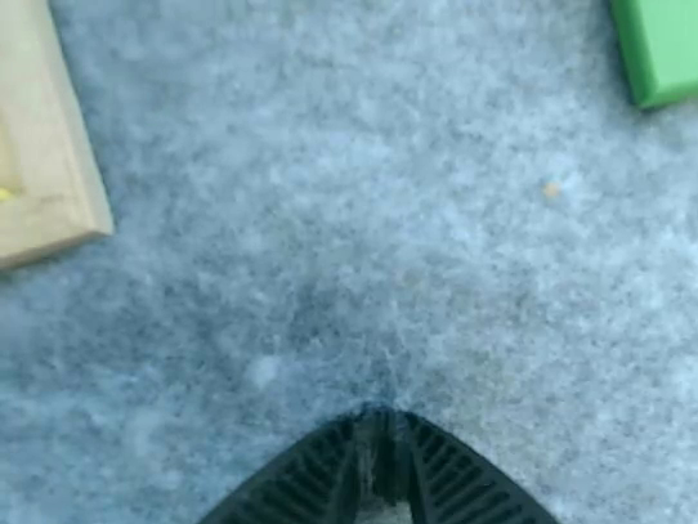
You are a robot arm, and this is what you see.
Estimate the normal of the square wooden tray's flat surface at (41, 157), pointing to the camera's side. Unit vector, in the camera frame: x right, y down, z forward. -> [0.05, -0.06, -1.00]
